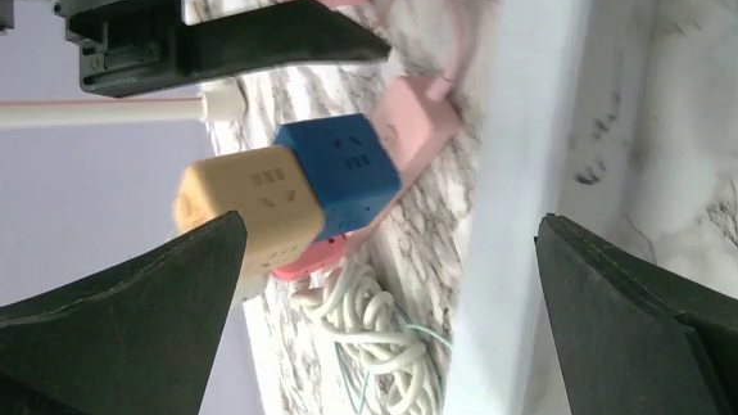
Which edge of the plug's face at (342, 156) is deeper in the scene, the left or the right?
The right edge
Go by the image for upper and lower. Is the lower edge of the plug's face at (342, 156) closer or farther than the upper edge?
Closer
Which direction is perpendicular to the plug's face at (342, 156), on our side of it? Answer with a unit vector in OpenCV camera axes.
[0.44, -0.46, -0.77]
